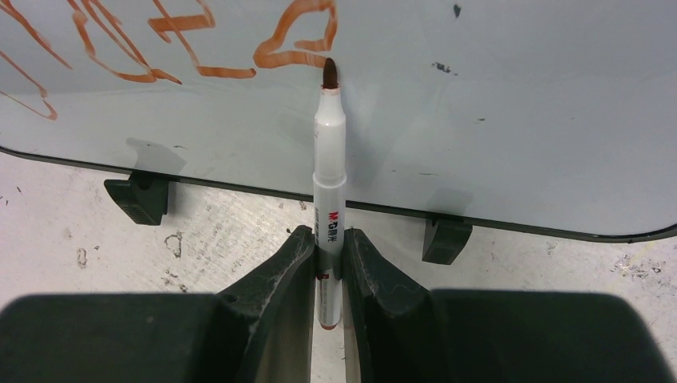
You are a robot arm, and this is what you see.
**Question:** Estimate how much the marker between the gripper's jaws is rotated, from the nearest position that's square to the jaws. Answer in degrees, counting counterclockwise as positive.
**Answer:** -1

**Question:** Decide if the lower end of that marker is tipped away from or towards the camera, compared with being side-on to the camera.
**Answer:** away

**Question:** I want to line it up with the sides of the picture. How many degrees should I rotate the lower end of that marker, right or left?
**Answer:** 0°

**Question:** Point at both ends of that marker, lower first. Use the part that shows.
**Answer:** (328, 329) and (330, 58)

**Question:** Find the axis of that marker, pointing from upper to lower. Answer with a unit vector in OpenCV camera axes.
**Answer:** x=-0.02, y=0.77, z=0.64

